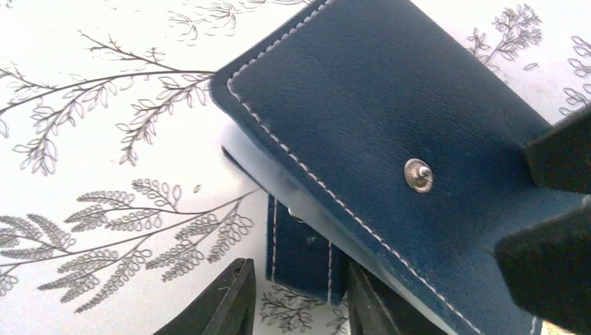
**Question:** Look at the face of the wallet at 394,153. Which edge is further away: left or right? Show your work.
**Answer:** Normal (right, down, forward): [0.32, -0.20, -0.93]
Result: Right

